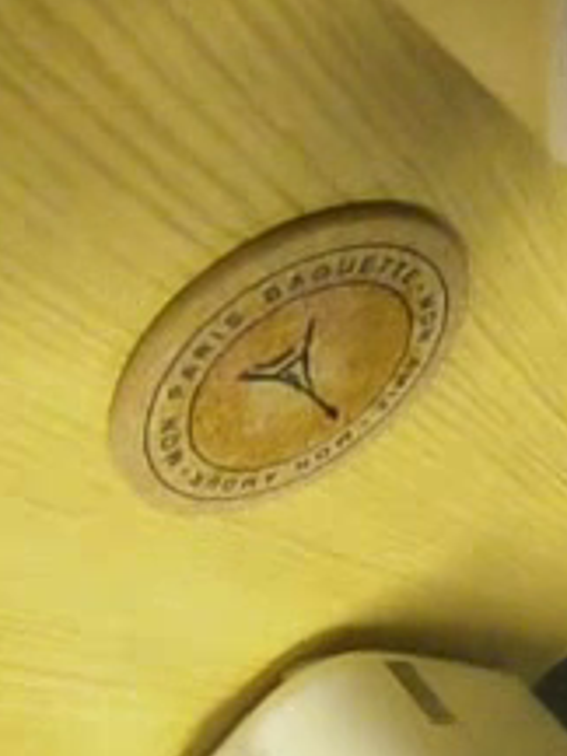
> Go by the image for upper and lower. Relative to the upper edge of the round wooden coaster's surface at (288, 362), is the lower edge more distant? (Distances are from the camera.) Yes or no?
yes
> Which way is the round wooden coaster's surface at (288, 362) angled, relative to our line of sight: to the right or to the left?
to the right
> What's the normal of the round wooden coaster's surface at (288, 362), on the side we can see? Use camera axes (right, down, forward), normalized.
[0.53, 0.53, -0.66]
